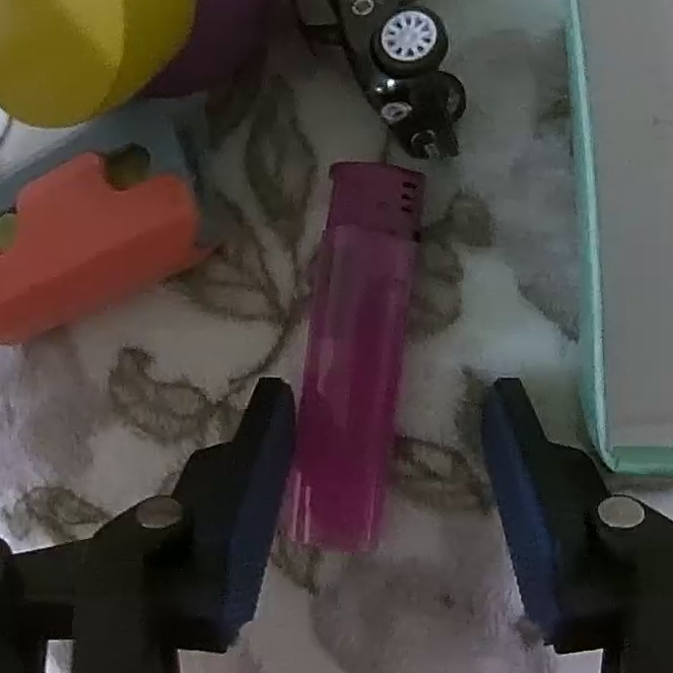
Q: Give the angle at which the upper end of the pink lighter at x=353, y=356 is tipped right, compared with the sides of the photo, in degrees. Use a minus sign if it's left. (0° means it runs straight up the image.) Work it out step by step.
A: Ends: upper x=380, y=163; lower x=327, y=548
Result: 8
